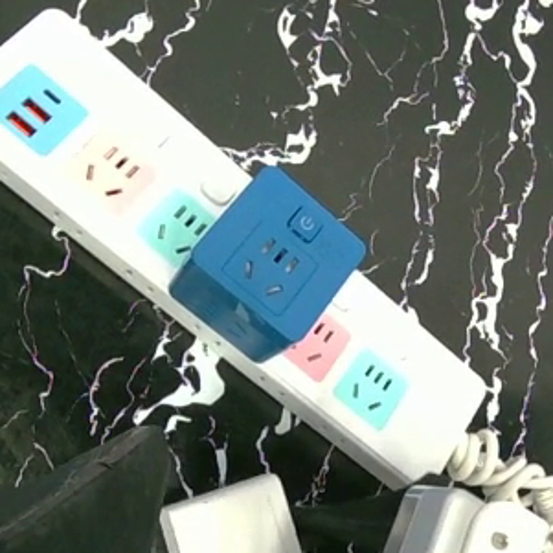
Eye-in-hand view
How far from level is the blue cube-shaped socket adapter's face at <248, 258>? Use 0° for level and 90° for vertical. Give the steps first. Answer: Normal (right, down, forward): x=0.28, y=-0.28, z=-0.92
Up: x=0.32, y=-0.27, z=-0.91
Result: 2 degrees
